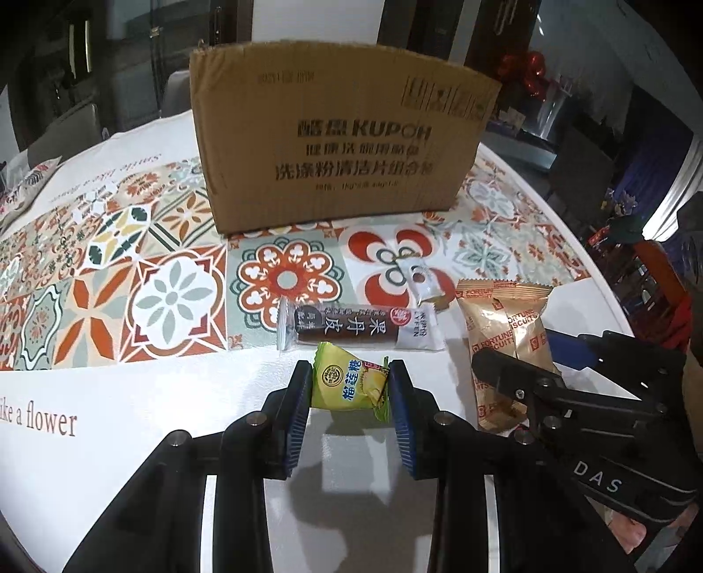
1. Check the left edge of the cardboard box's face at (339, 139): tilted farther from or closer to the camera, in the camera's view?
Closer.
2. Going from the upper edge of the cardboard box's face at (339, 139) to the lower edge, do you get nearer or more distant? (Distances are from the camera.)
More distant.
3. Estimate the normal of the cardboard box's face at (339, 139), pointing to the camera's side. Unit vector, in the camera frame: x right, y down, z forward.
[0.31, 0.80, -0.52]
